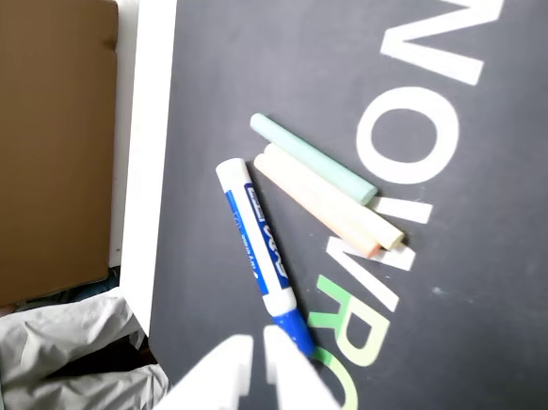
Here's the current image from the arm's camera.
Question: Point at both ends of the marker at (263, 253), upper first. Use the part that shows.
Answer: (226, 160) and (305, 360)

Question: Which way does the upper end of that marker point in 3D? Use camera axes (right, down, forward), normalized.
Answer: [-0.38, -0.91, 0.17]

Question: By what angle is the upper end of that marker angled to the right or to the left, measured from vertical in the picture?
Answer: 22 deg to the left

